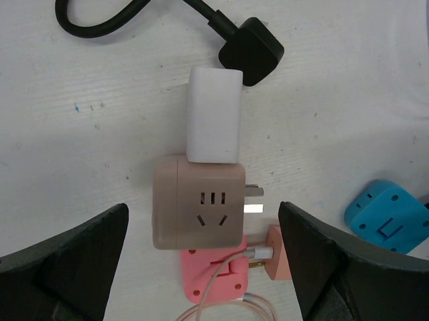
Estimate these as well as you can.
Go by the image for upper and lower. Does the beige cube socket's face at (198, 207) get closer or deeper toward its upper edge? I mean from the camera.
Closer
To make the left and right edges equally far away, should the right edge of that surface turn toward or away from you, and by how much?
Turn it 3° toward me
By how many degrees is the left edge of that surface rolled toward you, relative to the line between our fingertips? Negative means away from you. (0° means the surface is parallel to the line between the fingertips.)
7
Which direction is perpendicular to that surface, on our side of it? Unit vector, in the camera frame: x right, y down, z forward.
[0.11, 0.14, -0.98]
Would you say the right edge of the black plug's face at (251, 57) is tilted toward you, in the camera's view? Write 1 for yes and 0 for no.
1
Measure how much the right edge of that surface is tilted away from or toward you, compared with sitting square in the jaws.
23° toward me
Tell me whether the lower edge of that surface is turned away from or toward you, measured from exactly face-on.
Away from me
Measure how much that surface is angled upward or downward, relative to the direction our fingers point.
0°
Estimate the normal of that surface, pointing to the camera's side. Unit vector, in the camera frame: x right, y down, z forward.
[-0.39, 0.68, -0.62]
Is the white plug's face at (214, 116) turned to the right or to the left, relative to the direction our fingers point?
To the right
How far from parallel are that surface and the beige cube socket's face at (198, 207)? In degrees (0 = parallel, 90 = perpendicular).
0°
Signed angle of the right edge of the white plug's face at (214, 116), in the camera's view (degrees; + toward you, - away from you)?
-7
